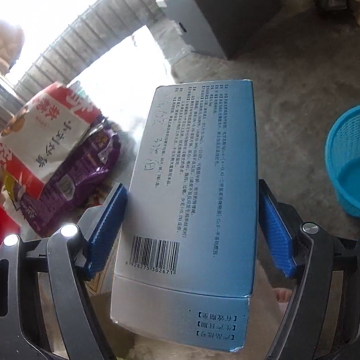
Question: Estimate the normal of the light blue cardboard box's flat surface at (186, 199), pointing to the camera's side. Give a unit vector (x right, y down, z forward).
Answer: [-0.32, -0.45, -0.84]

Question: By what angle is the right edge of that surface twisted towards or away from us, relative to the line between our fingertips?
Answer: 16 degrees towards

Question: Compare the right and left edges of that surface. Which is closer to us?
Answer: right

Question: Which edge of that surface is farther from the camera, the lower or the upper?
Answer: upper

